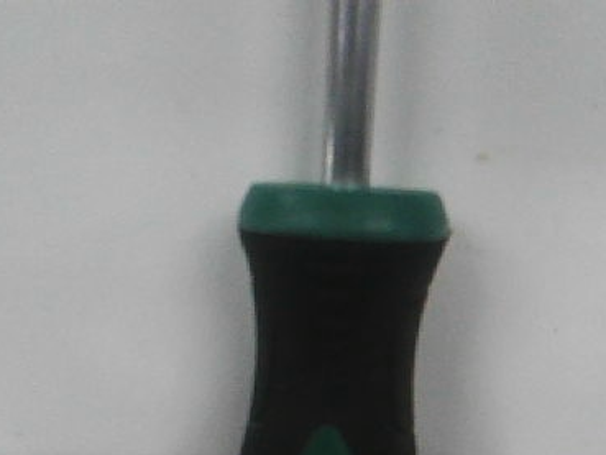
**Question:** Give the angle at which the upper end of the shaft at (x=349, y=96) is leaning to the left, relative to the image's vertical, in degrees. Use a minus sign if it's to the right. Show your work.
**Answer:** Ends: upper (x=352, y=0); lower (x=345, y=186)
Result: -2

